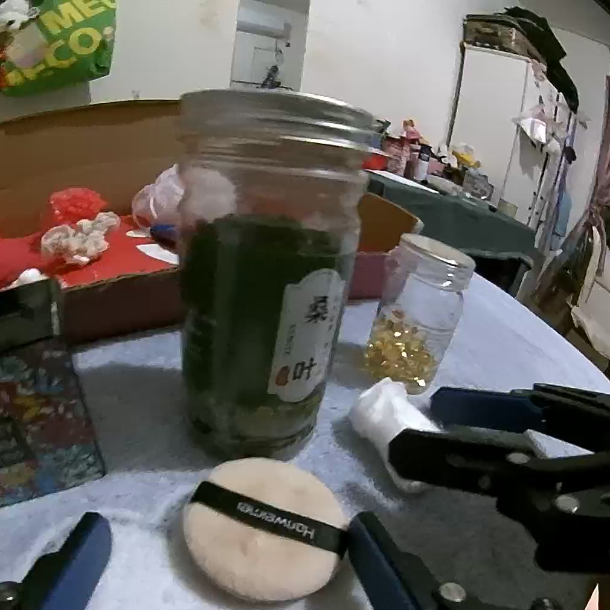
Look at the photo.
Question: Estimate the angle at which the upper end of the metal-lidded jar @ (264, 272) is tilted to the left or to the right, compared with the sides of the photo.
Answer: 5 deg right

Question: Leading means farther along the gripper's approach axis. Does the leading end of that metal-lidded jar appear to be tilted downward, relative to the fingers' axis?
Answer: yep

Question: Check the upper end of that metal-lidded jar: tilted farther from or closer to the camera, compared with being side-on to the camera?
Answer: closer

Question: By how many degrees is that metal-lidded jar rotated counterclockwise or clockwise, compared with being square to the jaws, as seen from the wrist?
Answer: 2 deg CW

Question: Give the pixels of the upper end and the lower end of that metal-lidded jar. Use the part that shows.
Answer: (277, 91) and (245, 456)

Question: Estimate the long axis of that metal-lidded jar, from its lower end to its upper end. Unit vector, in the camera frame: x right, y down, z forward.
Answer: (0.15, -0.91, -0.38)

